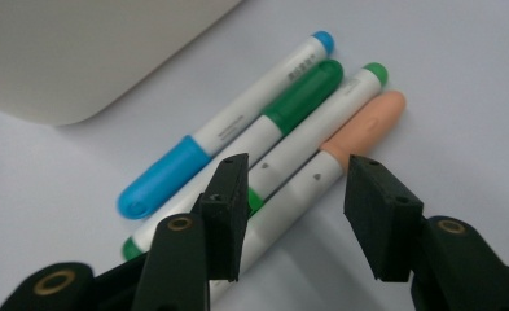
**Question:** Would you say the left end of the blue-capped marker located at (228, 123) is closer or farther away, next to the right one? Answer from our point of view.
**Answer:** closer

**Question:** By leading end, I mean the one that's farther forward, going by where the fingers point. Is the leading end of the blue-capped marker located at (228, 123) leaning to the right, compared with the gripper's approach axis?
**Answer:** yes

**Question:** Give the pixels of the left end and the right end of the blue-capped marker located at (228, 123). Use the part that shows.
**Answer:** (122, 214) and (329, 35)

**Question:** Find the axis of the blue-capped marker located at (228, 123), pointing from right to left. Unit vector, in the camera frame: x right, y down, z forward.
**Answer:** x=-0.73, y=0.67, z=-0.13

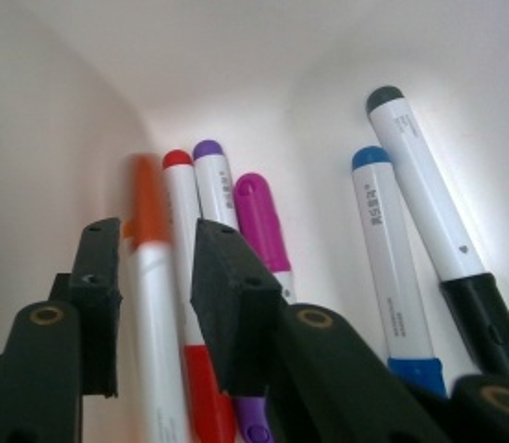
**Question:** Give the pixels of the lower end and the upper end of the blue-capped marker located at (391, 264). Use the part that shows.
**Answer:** (419, 395) and (365, 147)

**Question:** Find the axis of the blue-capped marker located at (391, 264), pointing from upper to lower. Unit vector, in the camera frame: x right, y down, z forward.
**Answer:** x=0.13, y=0.97, z=-0.22

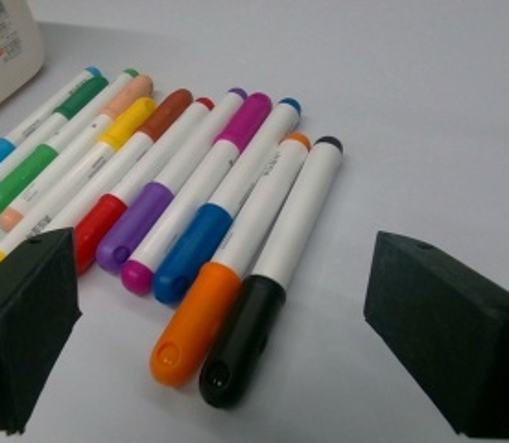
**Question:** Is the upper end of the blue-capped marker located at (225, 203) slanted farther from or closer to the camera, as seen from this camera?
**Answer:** farther

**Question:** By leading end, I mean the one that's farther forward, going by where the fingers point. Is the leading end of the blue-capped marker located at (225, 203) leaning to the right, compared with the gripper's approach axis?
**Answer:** yes

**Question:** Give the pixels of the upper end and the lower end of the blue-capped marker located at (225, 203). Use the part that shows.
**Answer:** (296, 101) and (159, 299)

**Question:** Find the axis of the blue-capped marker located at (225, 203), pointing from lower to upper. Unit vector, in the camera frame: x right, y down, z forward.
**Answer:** x=0.42, y=-0.69, z=0.59

